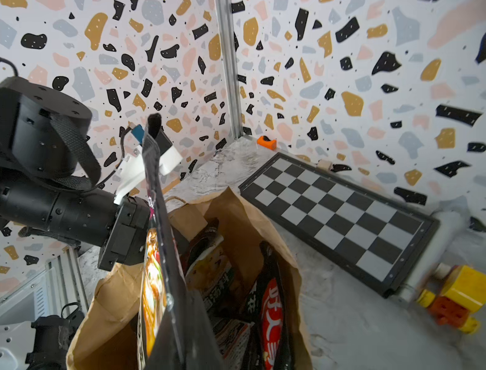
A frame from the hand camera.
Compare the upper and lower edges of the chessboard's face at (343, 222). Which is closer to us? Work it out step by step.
Normal (right, down, forward): [-0.08, -0.68, -0.73]
Result: Lower.
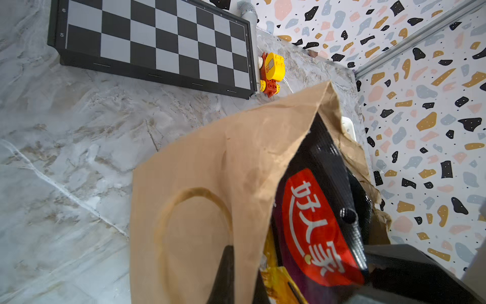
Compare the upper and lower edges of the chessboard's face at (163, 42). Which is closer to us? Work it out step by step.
Normal (right, down, forward): [0.49, -0.20, -0.85]
Result: Lower.
